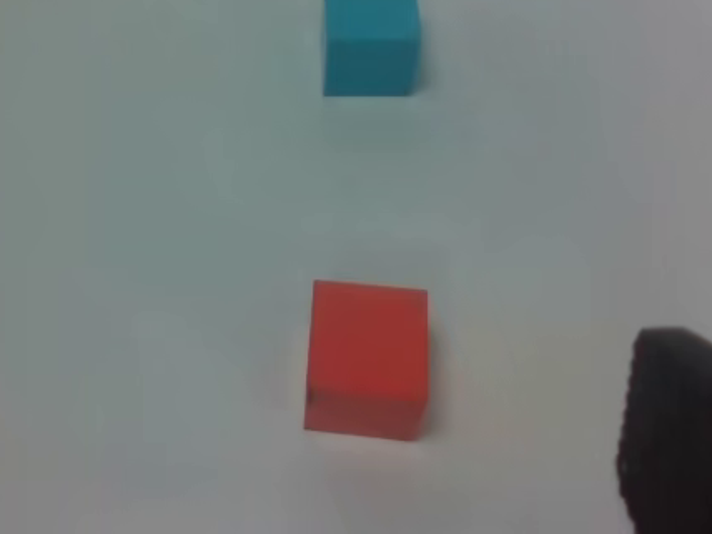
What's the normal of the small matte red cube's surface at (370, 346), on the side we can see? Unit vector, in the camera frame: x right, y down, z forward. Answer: (0.08, -0.45, -0.89)
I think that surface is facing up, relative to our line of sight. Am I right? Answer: Yes.
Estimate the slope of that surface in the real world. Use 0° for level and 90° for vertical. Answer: 5°.
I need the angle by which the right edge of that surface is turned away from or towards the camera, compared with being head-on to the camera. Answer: Away from the camera by 6°.
